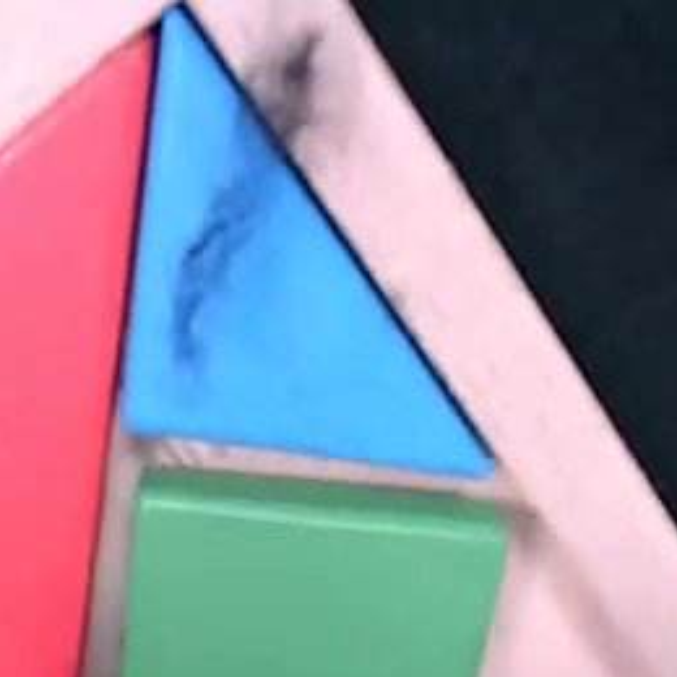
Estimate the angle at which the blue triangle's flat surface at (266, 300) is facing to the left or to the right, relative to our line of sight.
1° to the right
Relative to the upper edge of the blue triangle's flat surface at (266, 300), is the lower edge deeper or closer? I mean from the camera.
deeper
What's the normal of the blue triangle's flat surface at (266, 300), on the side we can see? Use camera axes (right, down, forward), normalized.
x=0.08, y=0.20, z=-0.98
